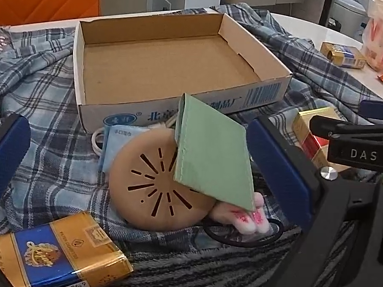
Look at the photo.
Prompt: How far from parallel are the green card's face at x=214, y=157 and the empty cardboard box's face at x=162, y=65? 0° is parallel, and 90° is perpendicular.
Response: 26°

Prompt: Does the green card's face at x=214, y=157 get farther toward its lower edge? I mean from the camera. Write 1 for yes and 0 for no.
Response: 0

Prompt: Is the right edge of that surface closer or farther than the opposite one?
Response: farther

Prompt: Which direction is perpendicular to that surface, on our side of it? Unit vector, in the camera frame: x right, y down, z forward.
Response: x=0.58, y=-0.56, z=-0.59

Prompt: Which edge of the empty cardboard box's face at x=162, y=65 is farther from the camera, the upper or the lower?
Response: upper

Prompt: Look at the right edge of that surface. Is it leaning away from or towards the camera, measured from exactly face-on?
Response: away

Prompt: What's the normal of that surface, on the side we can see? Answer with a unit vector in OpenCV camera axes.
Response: x=0.17, y=-0.61, z=-0.77

